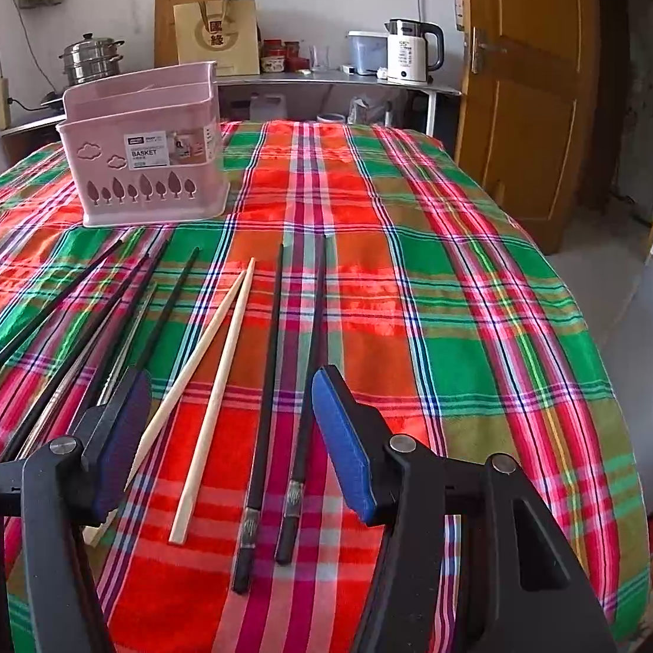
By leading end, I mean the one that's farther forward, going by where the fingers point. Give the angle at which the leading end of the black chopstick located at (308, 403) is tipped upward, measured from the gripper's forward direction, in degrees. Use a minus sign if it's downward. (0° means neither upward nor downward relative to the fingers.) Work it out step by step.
Ends: upper (323, 236); lower (280, 564)
Axis, lower to upper (right, down, forward): x=0.04, y=-0.71, z=0.71
Fingers: x=-0.25, y=-0.37, z=0.89
Result: 25
